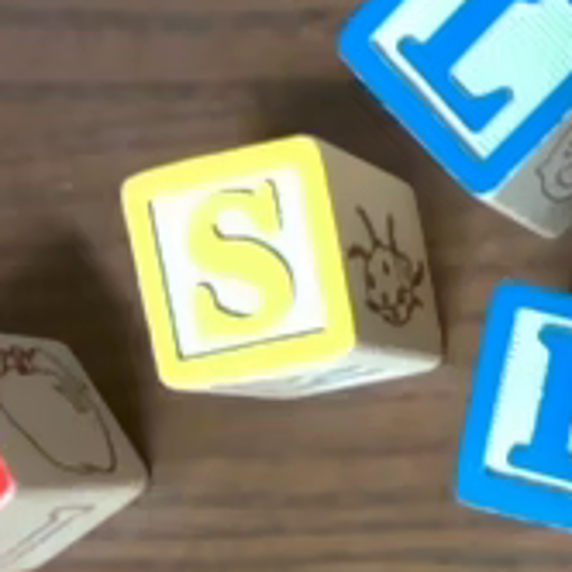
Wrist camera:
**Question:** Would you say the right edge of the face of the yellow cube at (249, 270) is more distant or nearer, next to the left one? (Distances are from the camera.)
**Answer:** Nearer

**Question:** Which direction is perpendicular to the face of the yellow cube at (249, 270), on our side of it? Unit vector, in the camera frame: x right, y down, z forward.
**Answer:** x=-0.50, y=-0.11, z=-0.86

